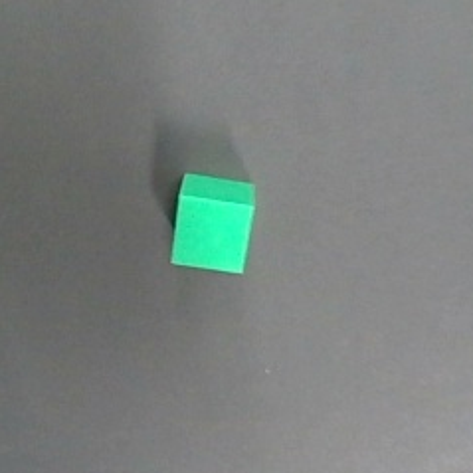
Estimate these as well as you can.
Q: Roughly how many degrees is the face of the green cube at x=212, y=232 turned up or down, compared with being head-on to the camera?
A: 19° down
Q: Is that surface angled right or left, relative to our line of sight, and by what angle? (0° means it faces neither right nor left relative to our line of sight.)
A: 3° left
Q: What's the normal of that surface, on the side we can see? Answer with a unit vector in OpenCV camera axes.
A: x=-0.03, y=0.34, z=-0.94
